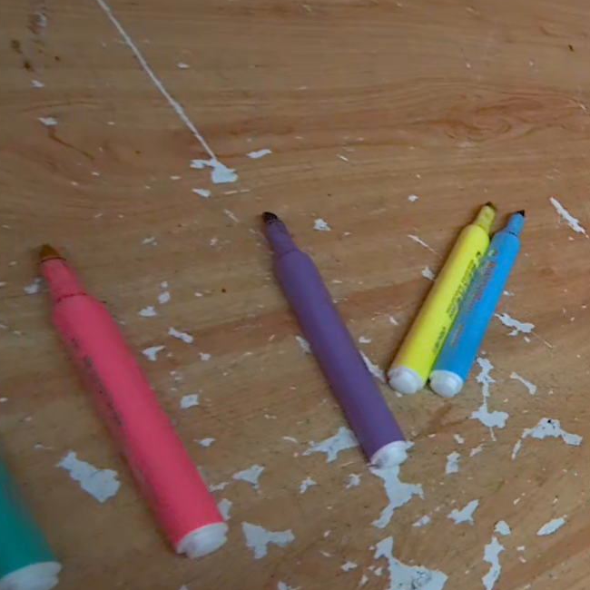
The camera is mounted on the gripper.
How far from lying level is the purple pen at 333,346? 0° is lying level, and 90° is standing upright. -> 0 degrees.
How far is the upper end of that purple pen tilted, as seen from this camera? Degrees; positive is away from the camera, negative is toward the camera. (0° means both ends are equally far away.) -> 27
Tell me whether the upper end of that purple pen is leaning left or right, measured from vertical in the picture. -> Left.
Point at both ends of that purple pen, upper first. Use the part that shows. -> 266,212 and 393,466
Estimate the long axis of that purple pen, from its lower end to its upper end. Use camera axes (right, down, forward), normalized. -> (-0.34, -0.79, 0.51)
